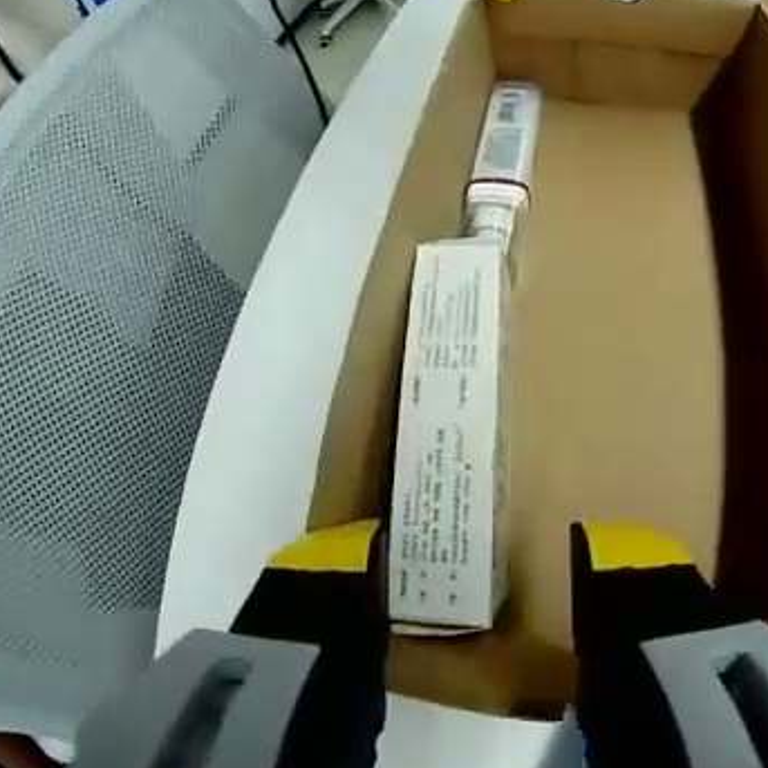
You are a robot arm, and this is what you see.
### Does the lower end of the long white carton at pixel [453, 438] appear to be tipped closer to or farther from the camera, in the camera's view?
Closer to the camera

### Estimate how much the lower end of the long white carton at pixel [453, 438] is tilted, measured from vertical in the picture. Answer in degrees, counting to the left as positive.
3

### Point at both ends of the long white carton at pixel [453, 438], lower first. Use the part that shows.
[444, 633] and [464, 240]

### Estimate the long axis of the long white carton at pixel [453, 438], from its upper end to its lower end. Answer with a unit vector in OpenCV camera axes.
(-0.11, 0.95, -0.28)

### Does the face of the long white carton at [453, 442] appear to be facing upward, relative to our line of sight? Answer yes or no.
Yes

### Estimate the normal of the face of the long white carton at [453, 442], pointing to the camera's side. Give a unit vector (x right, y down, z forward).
(-0.26, -0.31, -0.92)

